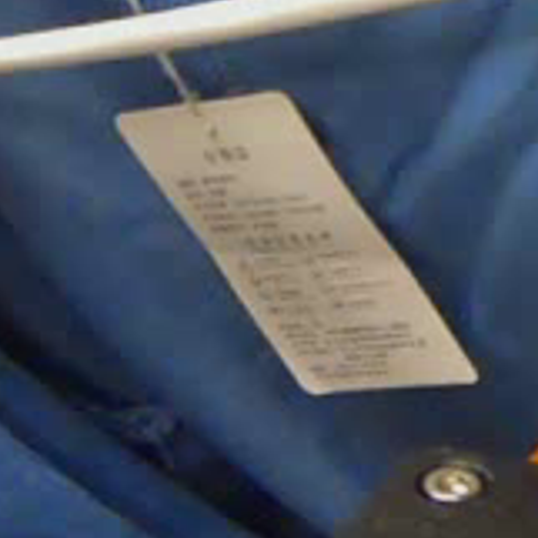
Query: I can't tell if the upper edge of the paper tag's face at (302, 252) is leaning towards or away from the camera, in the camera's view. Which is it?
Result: Towards.
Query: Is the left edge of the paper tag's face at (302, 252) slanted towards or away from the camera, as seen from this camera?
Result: Away.
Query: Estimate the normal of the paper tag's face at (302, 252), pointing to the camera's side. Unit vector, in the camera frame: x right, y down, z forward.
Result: [-0.40, 0.51, -0.76]
